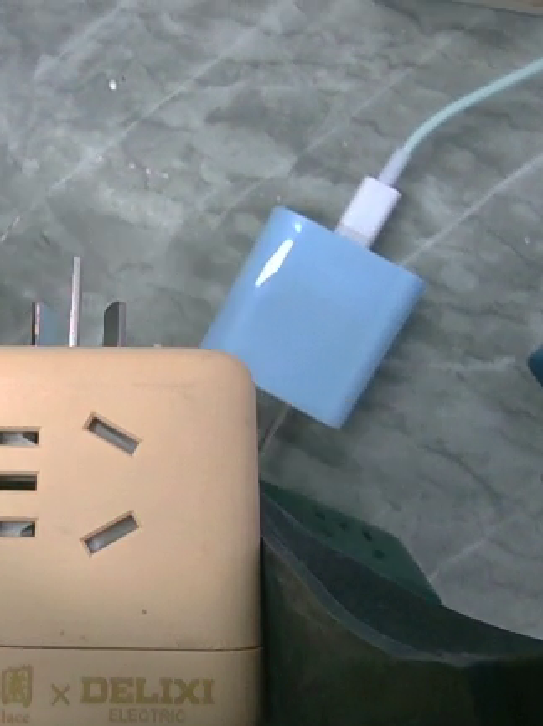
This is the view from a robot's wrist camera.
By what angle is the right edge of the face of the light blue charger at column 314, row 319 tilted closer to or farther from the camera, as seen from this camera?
4 deg farther from the camera
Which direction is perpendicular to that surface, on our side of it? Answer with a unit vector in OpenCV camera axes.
(0.01, 0.07, -1.00)
